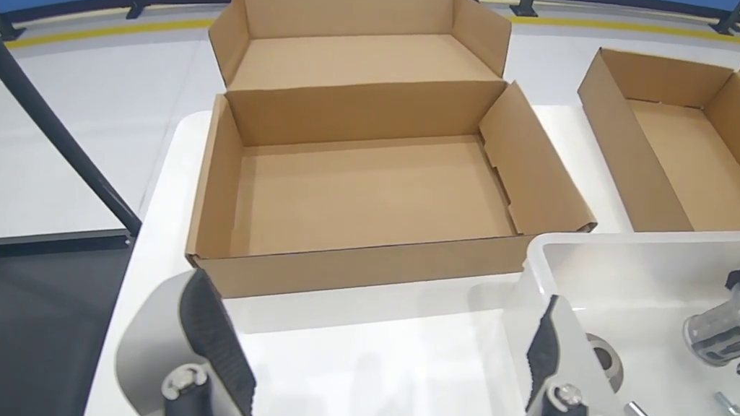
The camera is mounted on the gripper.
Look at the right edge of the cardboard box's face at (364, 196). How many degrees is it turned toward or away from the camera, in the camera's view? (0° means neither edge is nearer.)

4° away

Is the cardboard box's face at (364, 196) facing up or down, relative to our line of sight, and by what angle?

43° up

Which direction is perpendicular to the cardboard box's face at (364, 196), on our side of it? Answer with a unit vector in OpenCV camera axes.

(0.06, -0.66, -0.75)

